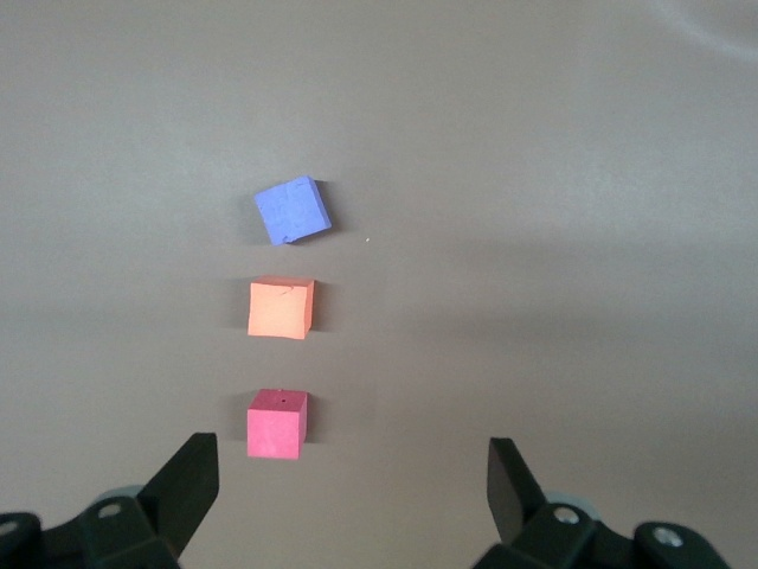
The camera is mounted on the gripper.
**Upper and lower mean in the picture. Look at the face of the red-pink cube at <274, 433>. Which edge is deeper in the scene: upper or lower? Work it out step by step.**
Normal (right, down, forward): x=-0.01, y=0.15, z=-0.99
Result: Lower.

